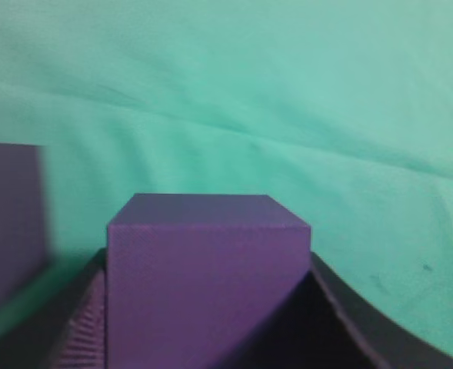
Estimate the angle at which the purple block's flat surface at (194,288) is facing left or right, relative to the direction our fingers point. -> 4° right
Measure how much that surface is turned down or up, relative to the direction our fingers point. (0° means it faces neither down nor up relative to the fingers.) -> 20° up
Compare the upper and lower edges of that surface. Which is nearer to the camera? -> Upper
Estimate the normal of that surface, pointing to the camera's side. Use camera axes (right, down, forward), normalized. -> x=0.15, y=0.11, z=-0.98
